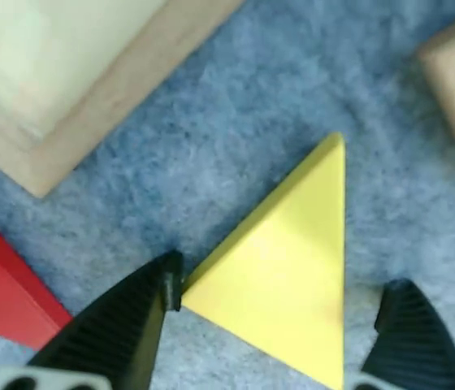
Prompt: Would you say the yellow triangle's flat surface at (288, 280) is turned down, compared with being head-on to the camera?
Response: yes

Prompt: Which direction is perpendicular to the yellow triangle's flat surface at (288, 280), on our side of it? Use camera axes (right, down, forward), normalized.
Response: x=-0.05, y=0.55, z=-0.83

